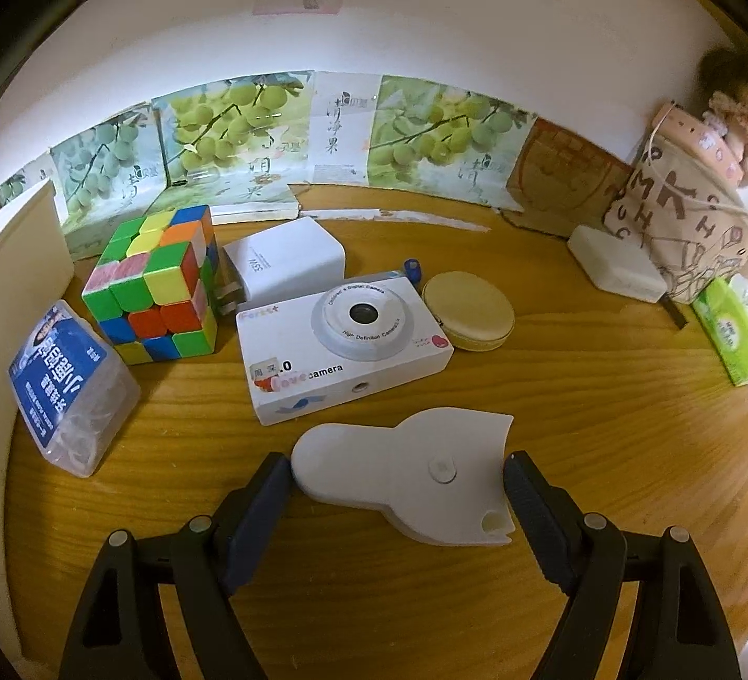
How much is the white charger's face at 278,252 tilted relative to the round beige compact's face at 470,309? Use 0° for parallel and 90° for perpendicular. 3°
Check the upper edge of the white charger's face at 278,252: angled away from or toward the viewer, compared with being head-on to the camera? away
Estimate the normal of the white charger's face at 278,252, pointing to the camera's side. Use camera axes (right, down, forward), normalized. x=0.15, y=-0.60, z=-0.79
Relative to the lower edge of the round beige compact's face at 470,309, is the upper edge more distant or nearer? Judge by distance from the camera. more distant
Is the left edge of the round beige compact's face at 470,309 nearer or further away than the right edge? nearer
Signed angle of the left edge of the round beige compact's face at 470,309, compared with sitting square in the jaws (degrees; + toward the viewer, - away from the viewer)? 9
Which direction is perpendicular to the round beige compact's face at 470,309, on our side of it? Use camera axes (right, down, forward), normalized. x=0.09, y=-0.58, z=-0.81
